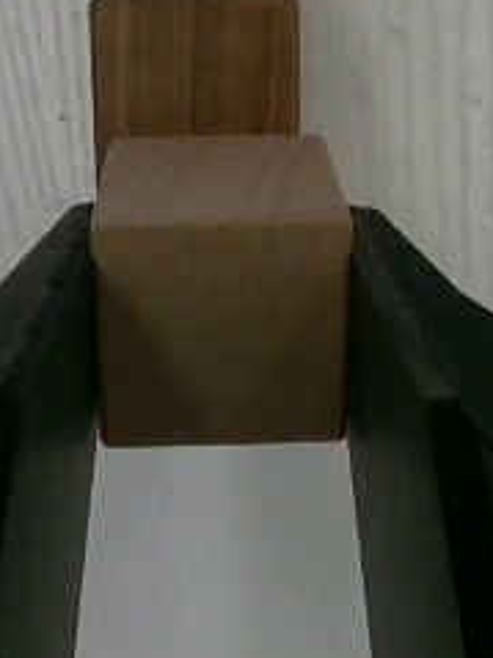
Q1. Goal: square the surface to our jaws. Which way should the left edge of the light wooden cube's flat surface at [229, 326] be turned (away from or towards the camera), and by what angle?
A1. Turn it away from the camera by 1°.

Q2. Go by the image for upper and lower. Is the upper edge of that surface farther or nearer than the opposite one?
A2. Nearer.

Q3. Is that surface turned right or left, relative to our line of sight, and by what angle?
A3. 0°.

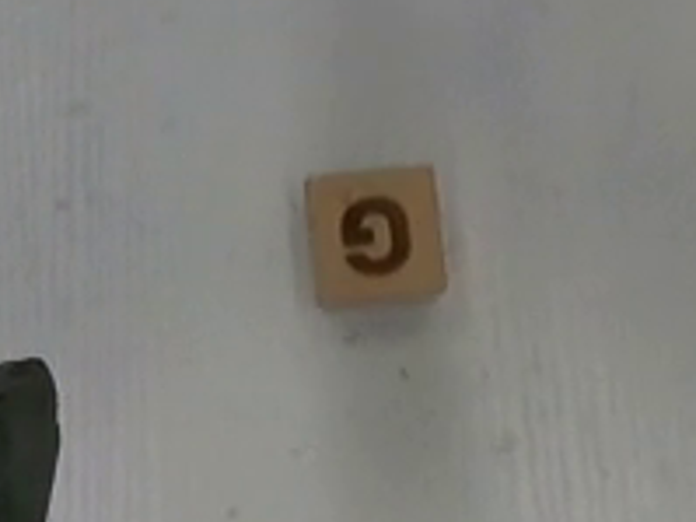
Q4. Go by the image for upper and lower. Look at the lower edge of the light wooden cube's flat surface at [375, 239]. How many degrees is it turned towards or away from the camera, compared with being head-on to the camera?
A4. Towards the camera by 5°.

